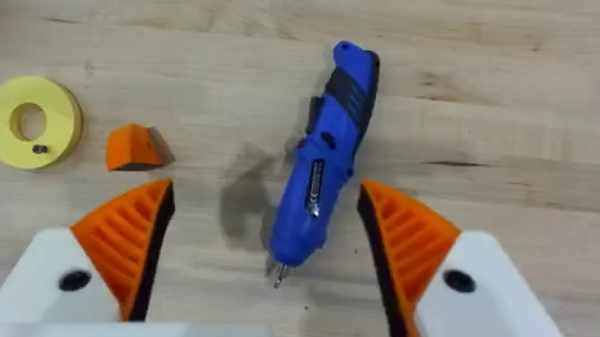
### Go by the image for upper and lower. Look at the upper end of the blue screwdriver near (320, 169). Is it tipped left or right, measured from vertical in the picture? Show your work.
Ends: upper (366, 47); lower (275, 287)
Result: Right.

